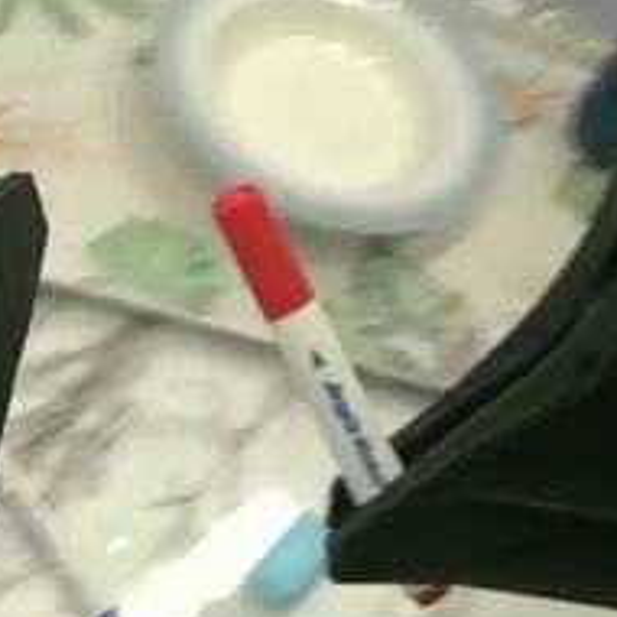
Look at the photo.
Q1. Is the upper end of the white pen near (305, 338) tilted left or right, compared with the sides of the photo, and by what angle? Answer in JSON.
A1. {"direction": "left", "degrees": 27}

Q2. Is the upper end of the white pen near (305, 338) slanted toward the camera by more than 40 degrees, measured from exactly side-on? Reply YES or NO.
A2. NO

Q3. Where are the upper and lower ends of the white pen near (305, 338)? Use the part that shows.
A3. (231, 190) and (383, 491)

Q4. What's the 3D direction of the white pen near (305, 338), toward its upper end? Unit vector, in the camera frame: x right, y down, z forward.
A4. (-0.40, -0.79, -0.46)

